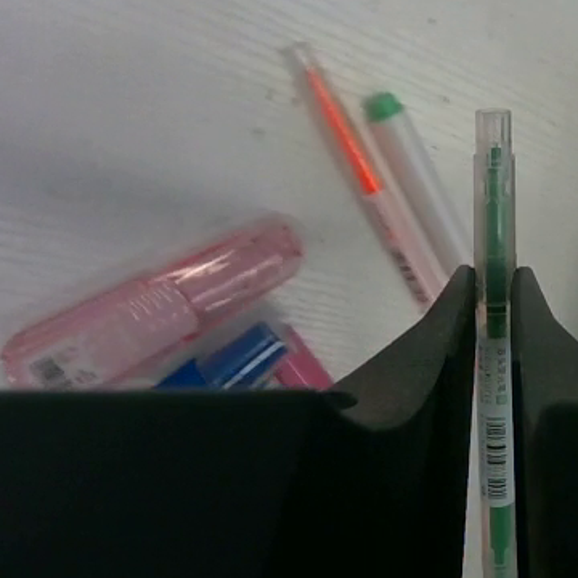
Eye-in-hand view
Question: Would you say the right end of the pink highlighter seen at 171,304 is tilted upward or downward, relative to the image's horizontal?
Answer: Upward.

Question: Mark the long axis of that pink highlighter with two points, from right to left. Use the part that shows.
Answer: 299,238 and 11,386

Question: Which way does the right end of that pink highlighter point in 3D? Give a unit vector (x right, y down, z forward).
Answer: (0.87, -0.49, 0.02)

